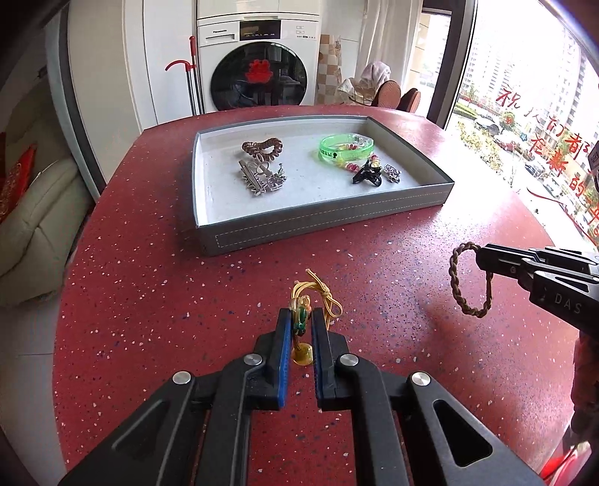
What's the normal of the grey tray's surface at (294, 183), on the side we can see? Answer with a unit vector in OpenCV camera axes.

(0.04, -0.63, -0.77)

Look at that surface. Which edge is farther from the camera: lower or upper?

The upper edge.

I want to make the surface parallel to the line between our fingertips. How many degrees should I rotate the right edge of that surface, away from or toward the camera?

Turn it toward the camera by 2°.

